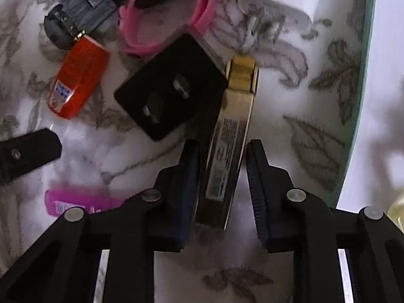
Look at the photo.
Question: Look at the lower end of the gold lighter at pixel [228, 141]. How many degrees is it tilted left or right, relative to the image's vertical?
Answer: 14 degrees left

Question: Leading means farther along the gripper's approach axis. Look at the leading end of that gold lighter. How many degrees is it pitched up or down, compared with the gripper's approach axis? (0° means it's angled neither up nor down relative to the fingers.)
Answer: 59 degrees up

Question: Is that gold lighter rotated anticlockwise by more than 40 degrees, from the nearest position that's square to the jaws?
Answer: no

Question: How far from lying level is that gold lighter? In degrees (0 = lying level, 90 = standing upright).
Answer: 2 degrees

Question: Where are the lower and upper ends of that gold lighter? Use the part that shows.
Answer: [207, 225] and [248, 56]

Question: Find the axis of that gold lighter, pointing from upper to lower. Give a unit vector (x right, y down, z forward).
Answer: x=-0.25, y=0.97, z=0.01

